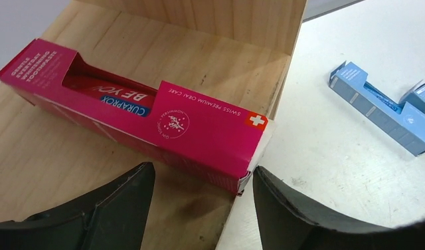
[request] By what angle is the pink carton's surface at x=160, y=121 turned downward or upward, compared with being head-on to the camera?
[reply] upward by 25 degrees
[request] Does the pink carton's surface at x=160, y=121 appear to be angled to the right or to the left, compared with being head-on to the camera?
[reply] to the left
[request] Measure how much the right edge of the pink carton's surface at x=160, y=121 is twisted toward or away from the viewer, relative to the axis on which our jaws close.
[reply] toward the viewer by 8 degrees
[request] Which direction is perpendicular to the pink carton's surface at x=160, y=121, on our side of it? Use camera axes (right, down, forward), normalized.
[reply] [-0.15, -0.38, -0.91]
